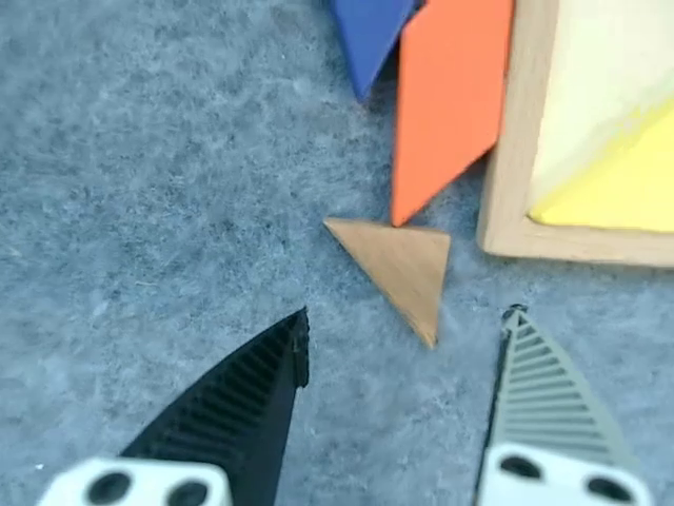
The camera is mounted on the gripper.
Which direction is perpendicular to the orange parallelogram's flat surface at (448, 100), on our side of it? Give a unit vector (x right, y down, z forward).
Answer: (-0.03, 0.33, -0.94)
